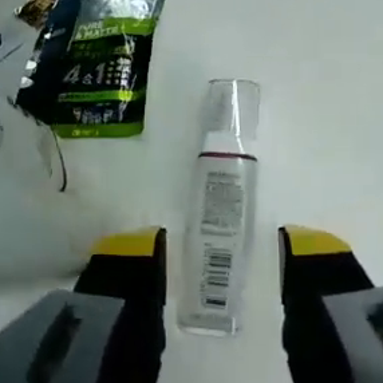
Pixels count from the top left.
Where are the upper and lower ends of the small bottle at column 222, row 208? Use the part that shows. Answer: column 234, row 79 and column 209, row 334
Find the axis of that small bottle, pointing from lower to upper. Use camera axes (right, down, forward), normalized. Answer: x=0.13, y=-0.97, z=0.19
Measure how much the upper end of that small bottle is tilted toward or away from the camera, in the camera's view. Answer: Away by 10 degrees
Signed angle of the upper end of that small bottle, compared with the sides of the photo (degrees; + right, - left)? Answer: 6
